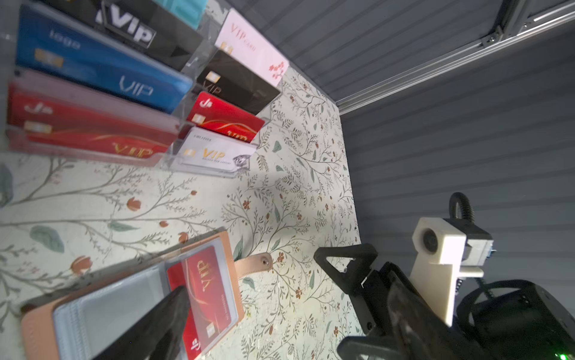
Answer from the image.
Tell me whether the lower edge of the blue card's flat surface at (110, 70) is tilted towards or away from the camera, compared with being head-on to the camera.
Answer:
Away from the camera.
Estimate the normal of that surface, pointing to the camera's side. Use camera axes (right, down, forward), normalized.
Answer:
(0.33, 0.88, -0.35)
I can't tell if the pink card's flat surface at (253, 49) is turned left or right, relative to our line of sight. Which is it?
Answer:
Right.
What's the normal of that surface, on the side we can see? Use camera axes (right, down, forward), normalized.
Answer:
(0.58, 0.64, -0.51)
